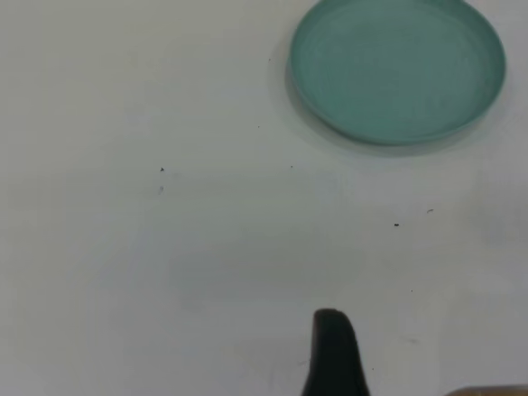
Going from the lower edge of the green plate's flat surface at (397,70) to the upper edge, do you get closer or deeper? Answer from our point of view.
Deeper
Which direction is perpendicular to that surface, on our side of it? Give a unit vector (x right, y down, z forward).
(-0.03, -0.49, -0.87)
